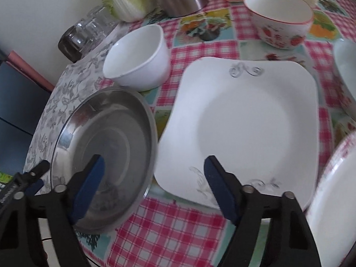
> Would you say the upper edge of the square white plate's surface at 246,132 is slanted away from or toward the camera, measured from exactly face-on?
Away
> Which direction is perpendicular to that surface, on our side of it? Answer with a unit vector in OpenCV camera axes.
[-0.36, -0.34, -0.87]
